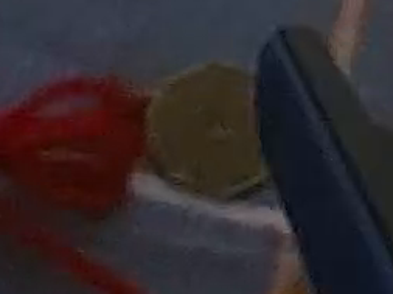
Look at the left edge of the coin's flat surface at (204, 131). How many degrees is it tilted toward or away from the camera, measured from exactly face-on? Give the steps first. Normal (right, down, forward): (0.11, -0.43, -0.90)
Result: Toward by 7 degrees
